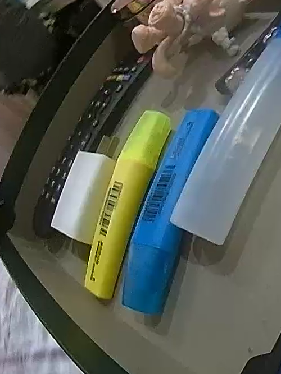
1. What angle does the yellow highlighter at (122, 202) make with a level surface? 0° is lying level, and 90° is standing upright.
5°.
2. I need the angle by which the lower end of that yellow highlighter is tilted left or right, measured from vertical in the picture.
Left by 18°.
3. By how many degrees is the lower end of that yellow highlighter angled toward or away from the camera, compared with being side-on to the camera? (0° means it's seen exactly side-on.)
Toward by 4°.
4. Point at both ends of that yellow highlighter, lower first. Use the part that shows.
(99, 298) and (158, 111)
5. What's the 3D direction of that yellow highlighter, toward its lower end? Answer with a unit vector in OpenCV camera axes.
(-0.34, 0.93, -0.12)
